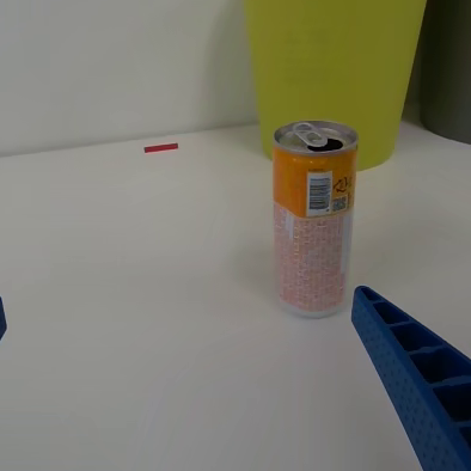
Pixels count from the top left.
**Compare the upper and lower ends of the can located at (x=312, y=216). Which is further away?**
lower

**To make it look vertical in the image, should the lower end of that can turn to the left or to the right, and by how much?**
turn it right by 1°

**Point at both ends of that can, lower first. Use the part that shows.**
(x=309, y=314) and (x=314, y=121)

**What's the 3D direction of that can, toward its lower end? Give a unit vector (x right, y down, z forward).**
[0.04, 0.83, 0.55]

